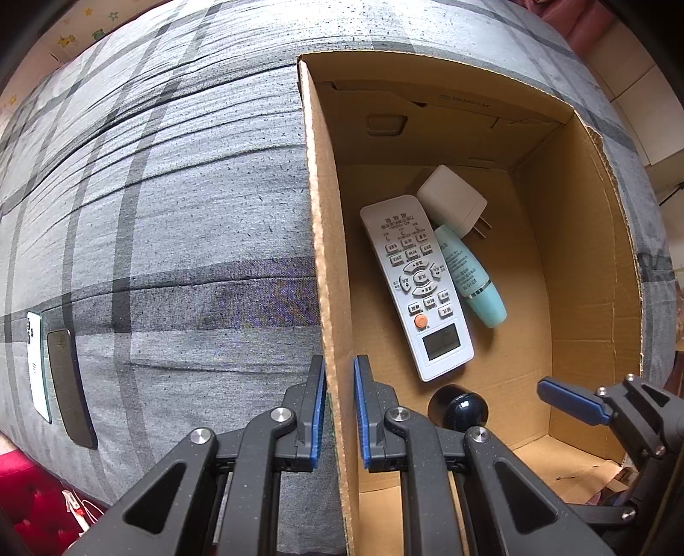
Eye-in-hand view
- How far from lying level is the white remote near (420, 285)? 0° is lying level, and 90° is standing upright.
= 5°.
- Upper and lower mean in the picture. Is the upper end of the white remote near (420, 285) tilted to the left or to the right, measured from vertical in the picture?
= Left.
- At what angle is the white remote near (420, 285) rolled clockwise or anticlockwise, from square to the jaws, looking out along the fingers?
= Anticlockwise by 22°.
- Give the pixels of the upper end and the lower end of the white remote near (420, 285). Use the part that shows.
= (385, 198) and (448, 374)
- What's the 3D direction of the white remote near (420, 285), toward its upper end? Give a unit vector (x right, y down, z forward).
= (-0.35, -0.93, 0.07)
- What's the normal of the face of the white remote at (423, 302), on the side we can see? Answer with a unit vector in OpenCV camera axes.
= (0.06, -0.09, -0.99)
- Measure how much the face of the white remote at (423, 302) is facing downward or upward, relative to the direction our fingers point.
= Up by 17°.
